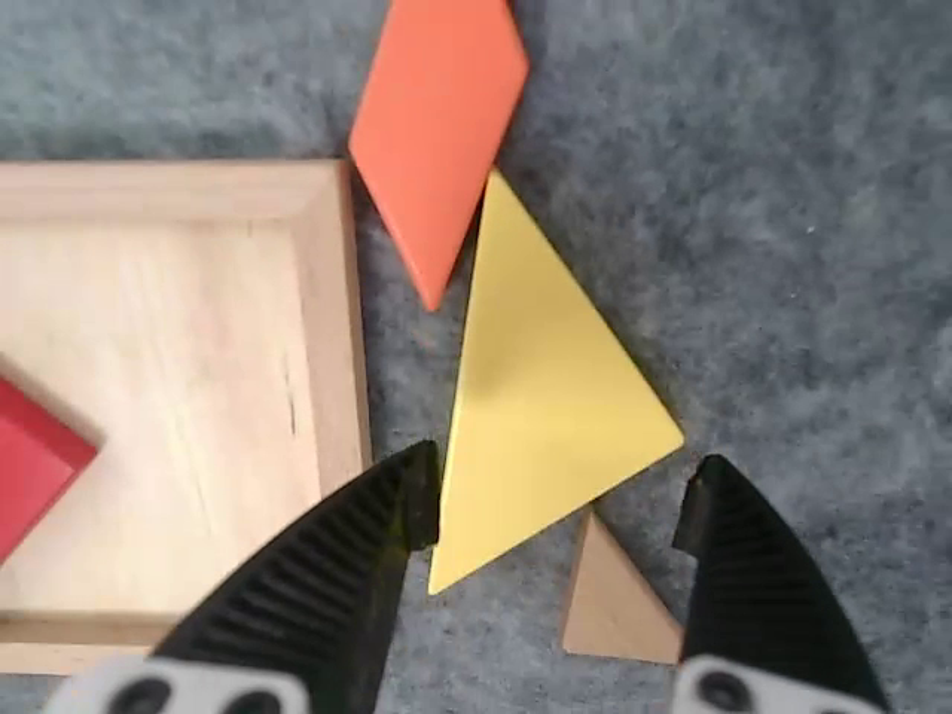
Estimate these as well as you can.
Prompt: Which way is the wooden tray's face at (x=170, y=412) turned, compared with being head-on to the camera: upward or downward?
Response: down

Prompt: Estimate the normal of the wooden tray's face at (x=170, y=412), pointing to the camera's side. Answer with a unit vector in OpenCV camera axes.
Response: (-0.05, 0.34, -0.94)

